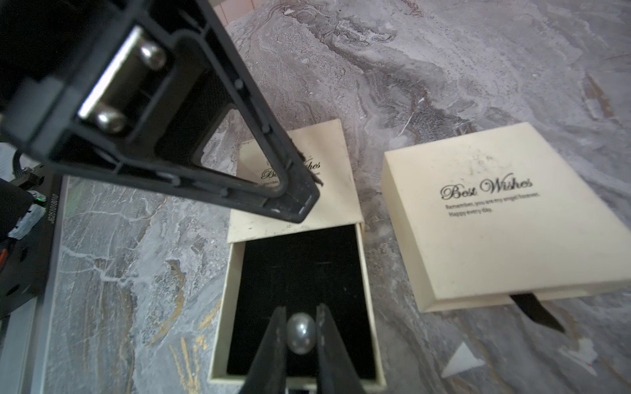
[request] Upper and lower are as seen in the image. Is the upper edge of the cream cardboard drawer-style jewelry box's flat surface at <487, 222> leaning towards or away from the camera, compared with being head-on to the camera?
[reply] Away from the camera
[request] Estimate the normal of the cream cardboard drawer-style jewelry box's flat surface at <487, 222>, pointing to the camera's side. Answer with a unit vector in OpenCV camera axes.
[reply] x=-0.16, y=-0.55, z=-0.82
